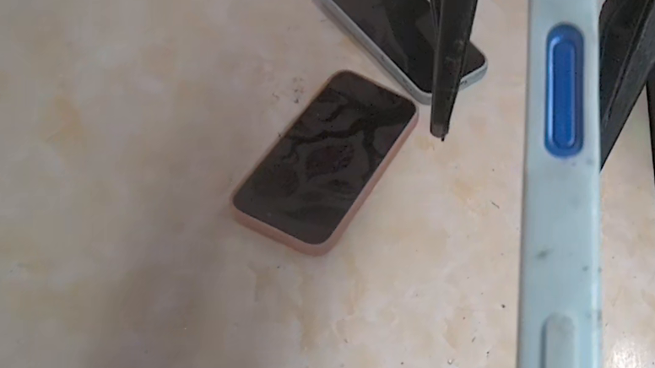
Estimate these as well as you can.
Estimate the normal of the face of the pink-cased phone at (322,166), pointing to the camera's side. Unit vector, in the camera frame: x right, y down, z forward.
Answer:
x=-0.10, y=-0.64, z=-0.76
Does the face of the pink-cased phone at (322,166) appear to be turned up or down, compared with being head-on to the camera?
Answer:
up
